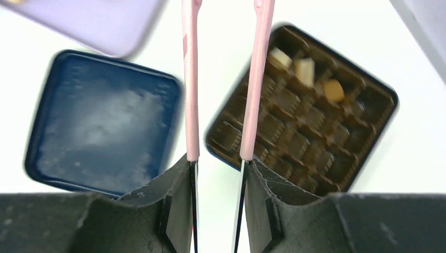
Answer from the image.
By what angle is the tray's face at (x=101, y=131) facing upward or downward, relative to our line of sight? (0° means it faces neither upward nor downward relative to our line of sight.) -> Upward by 1 degree
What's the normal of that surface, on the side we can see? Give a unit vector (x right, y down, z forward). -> x=0.03, y=-0.04, z=-1.00
